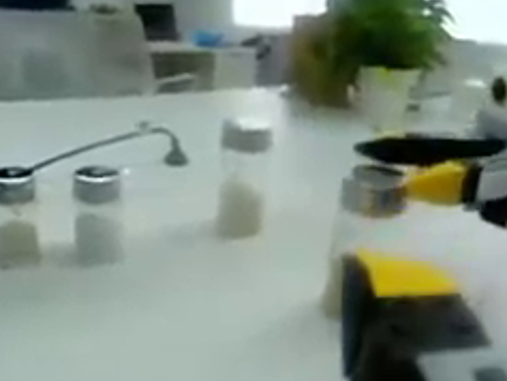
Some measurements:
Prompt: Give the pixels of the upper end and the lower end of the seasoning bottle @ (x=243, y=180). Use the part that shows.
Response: (x=248, y=120) and (x=237, y=239)

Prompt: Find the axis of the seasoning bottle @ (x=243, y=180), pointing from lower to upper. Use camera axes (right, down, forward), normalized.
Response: (0.08, -0.93, -0.35)

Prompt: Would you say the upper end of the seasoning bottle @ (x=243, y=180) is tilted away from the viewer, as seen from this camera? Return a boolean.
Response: False

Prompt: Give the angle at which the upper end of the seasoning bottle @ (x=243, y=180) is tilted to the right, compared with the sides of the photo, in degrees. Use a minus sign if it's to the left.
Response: 5

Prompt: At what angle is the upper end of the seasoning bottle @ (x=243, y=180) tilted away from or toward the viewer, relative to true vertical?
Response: Away by 1°

